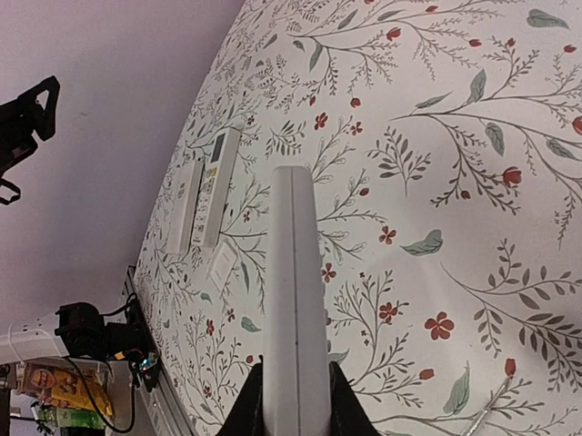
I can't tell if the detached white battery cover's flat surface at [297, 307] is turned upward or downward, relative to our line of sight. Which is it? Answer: up
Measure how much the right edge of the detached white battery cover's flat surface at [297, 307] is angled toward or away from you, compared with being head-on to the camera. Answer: 5° away
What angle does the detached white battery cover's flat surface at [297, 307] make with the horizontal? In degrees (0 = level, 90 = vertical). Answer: 53°
